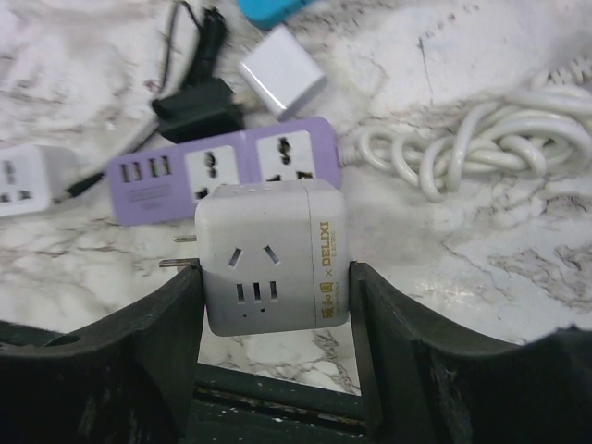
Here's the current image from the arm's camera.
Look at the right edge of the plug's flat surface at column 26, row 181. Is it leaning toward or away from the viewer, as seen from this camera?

Toward the viewer.

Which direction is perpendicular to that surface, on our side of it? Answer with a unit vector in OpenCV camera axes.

[-0.19, 0.11, -0.98]

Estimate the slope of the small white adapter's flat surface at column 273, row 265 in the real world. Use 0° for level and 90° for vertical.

15°.

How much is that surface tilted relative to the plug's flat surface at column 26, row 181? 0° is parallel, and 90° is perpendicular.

15°.

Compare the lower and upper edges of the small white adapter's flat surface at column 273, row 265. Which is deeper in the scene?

The lower edge.

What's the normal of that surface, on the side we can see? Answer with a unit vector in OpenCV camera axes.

[0.05, 0.21, -0.98]

